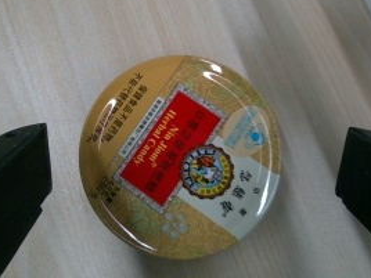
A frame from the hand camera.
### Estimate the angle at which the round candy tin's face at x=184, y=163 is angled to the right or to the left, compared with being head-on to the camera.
1 deg right.

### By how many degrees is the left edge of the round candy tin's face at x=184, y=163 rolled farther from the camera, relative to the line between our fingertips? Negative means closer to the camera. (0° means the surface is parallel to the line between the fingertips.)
3

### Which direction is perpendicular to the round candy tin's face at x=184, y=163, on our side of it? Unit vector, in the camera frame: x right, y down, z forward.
[0.03, -0.09, -1.00]

